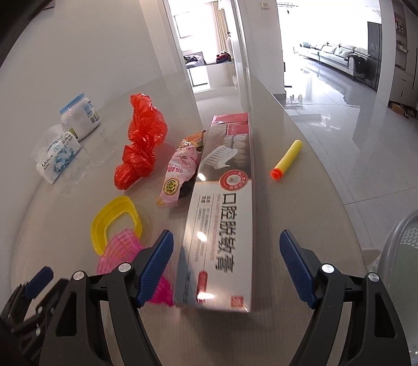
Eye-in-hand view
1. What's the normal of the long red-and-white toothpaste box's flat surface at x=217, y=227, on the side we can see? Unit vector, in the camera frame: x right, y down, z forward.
(-0.26, -0.66, -0.71)
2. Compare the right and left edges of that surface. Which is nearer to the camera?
the right edge
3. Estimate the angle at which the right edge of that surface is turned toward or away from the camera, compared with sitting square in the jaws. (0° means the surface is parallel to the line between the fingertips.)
11° toward the camera
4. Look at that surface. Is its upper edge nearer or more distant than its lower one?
more distant
